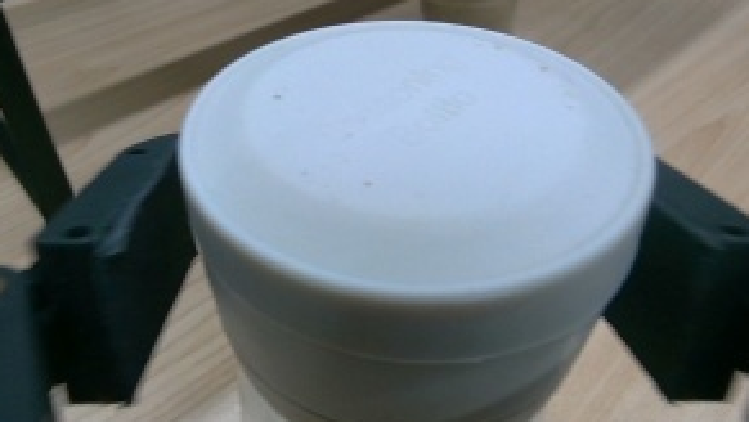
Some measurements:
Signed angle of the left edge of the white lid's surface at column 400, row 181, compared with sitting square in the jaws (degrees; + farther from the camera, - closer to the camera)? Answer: 1
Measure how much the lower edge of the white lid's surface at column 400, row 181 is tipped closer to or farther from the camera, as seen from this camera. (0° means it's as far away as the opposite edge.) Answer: Closer by 45 deg.
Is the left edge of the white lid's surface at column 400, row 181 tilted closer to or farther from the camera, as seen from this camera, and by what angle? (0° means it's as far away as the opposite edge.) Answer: Closer by 6 deg.
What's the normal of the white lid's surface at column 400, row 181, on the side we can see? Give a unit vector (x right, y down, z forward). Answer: (0.04, -0.67, -0.75)
